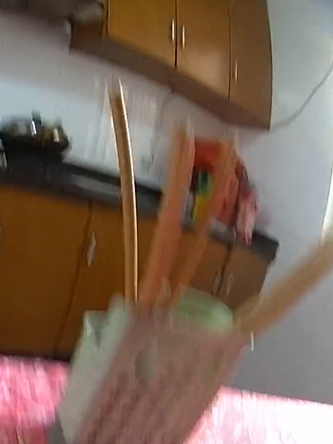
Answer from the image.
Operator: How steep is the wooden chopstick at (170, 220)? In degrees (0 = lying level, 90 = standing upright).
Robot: 61°
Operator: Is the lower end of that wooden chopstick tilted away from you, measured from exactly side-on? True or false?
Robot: true
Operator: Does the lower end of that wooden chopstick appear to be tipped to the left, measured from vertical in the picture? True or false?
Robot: true
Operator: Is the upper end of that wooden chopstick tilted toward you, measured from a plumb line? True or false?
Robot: true
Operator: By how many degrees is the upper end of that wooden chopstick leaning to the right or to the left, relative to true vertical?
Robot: to the left by 2°
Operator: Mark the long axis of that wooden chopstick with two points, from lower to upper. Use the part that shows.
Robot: (145, 309) and (186, 129)
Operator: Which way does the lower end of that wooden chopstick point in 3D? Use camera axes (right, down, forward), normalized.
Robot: x=-0.24, y=0.81, z=0.54
